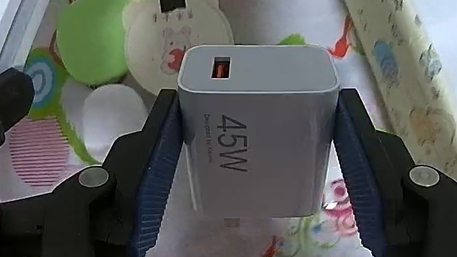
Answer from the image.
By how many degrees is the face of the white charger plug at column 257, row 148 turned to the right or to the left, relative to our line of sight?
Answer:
1 deg to the left
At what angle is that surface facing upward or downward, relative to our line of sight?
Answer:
40 deg downward
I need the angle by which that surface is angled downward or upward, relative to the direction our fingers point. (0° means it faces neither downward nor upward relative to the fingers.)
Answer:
4 deg downward
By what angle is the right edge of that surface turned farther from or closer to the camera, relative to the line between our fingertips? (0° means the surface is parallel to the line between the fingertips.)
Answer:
1 deg closer to the camera
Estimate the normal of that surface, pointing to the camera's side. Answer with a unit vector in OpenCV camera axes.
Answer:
[-0.08, 0.61, -0.79]
